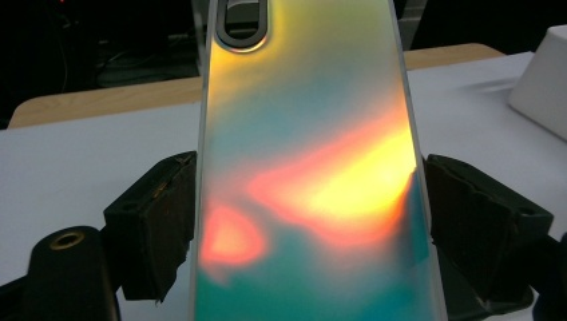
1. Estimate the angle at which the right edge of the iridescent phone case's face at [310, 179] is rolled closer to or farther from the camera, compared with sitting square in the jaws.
Farther by 1°.
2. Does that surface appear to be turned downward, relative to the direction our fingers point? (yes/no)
No.
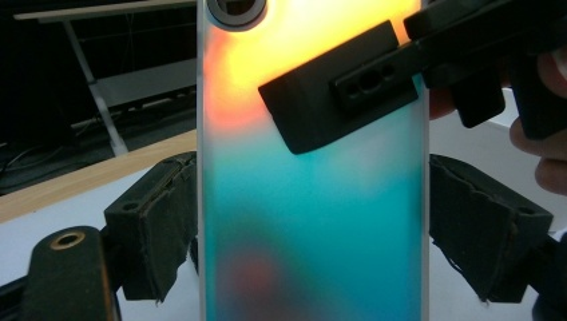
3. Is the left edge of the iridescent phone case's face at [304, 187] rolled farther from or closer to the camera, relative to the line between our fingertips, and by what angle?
0°.
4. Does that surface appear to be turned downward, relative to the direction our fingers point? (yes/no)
No.
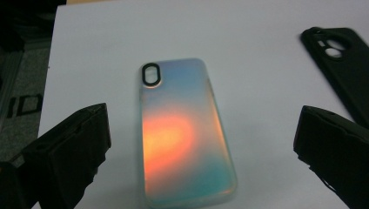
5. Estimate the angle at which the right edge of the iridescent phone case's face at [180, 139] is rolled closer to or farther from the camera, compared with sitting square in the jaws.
Farther by 4°.
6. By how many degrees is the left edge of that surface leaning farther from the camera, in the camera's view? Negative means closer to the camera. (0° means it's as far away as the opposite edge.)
-3
